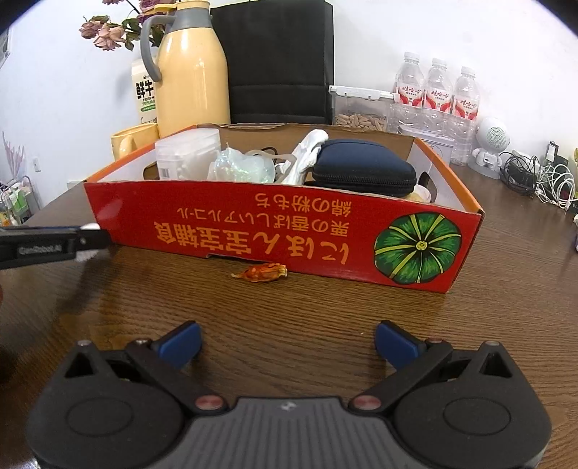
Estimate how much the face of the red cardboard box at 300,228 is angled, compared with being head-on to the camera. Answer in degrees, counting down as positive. 34
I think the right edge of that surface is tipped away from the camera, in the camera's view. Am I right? No.
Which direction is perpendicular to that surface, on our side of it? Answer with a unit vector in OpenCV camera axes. x=-0.22, y=0.57, z=-0.79
